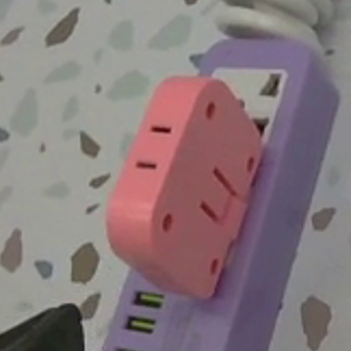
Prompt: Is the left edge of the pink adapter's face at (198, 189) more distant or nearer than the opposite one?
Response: Nearer

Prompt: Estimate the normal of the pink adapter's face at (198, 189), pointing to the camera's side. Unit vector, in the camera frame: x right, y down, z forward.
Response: (0.83, 0.11, -0.54)

